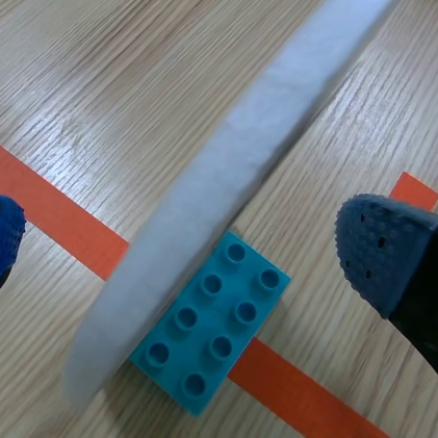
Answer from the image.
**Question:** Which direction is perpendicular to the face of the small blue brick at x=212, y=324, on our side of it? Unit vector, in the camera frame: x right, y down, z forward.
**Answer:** (0.26, -0.31, -0.92)

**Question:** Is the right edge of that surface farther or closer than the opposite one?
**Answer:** Farther

